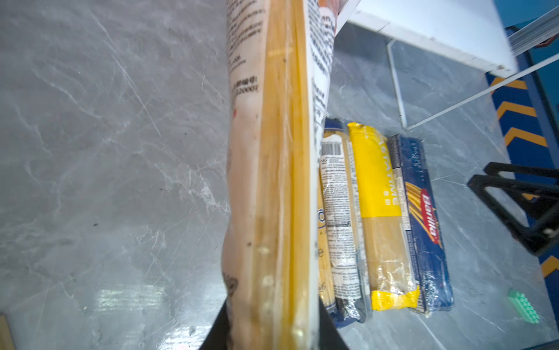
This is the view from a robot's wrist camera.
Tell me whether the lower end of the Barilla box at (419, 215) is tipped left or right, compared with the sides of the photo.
Right
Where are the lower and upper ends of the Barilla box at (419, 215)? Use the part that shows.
(441, 316) and (402, 133)
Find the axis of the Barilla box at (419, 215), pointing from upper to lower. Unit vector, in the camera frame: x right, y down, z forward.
(0.02, 0.96, -0.28)
